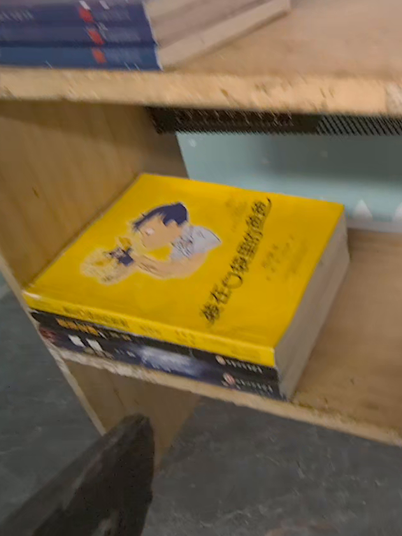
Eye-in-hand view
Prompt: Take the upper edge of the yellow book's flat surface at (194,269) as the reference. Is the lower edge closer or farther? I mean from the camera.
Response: closer

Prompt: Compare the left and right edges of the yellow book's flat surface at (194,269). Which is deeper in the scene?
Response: the left edge

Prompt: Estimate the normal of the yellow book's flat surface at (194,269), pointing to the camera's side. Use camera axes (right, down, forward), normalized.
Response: x=-0.29, y=-0.71, z=-0.64

